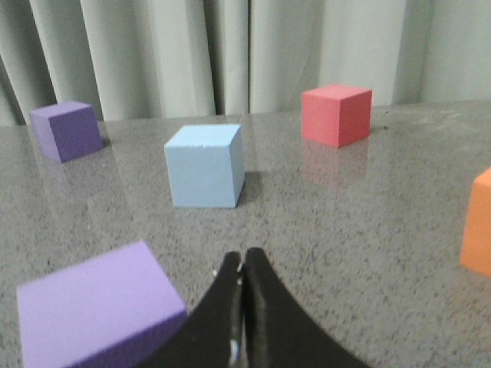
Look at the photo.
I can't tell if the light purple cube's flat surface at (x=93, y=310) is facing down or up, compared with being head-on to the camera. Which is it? Up.
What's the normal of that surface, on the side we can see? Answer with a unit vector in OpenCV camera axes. [-0.08, -0.89, -0.44]
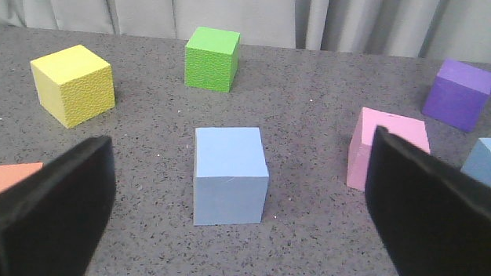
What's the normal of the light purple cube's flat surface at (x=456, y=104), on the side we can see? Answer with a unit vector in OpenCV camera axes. [-0.59, 0.52, -0.62]
